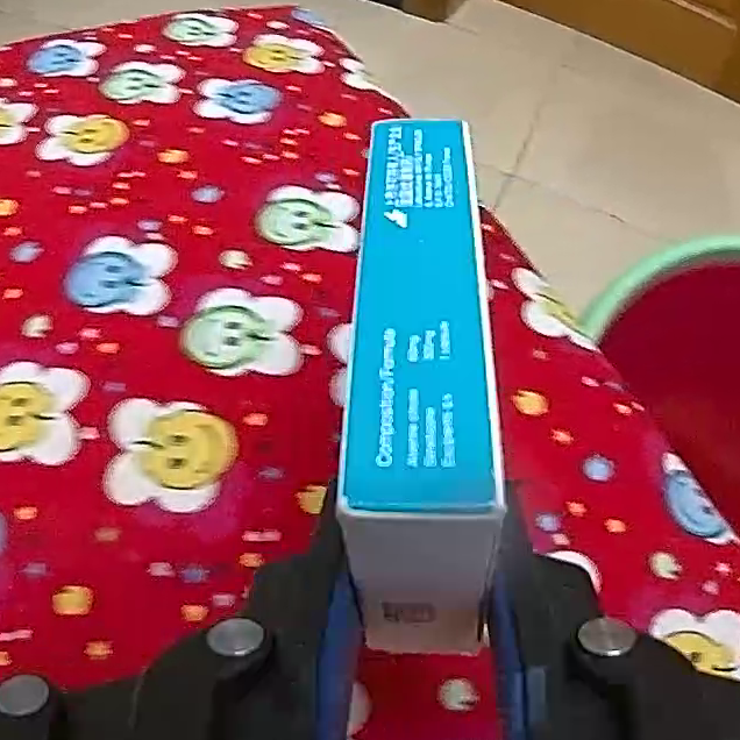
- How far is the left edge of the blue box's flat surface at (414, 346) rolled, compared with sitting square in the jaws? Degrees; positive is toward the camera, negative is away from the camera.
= -5
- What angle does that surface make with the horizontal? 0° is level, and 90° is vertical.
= 15 degrees
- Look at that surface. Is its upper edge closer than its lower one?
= no
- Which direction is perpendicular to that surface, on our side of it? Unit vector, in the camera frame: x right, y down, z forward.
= x=-0.14, y=-0.62, z=-0.77
